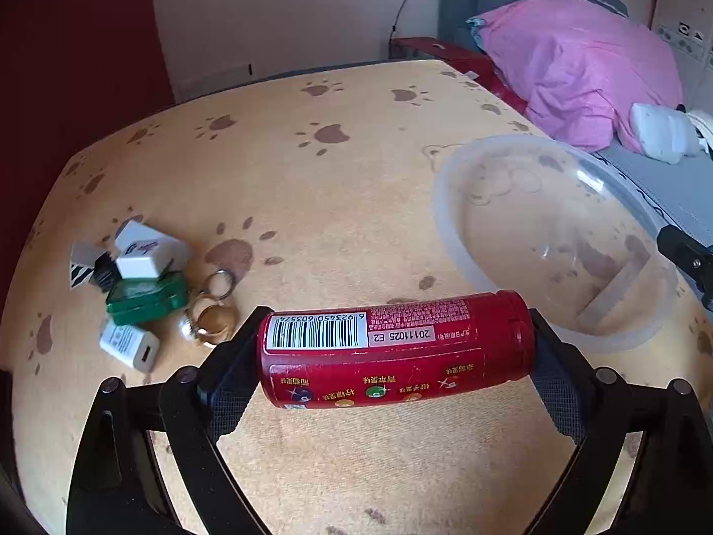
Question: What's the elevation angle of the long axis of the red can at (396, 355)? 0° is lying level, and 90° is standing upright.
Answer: 2°.

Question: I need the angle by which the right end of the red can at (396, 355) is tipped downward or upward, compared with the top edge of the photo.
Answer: 8° up.

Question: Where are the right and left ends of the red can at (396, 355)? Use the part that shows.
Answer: (532, 326) and (258, 367)

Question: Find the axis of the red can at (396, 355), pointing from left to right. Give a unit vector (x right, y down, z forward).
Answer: x=0.99, y=-0.12, z=-0.02

